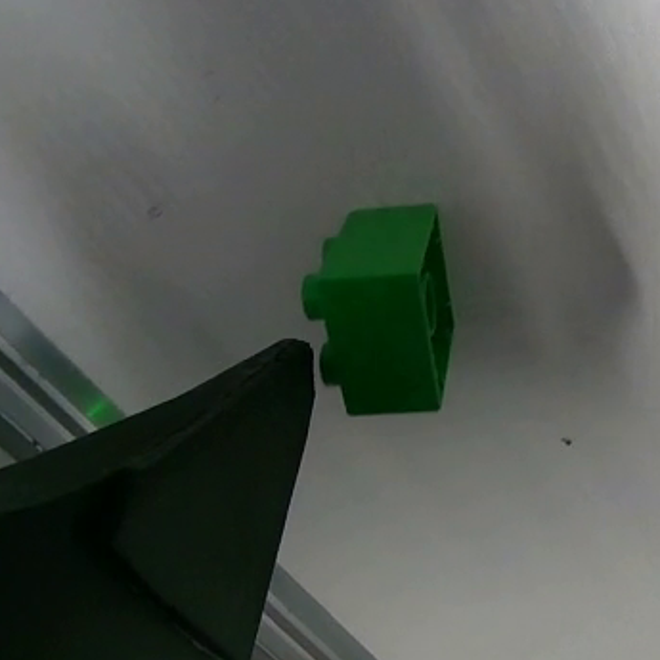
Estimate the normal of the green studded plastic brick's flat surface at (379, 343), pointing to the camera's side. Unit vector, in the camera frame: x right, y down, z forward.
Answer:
x=-0.22, y=0.51, z=-0.83
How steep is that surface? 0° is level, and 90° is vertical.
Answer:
1°
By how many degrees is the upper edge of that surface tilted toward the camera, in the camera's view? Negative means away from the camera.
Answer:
32
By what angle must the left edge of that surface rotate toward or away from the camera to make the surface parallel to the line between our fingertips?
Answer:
0°
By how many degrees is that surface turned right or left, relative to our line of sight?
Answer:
left by 11°
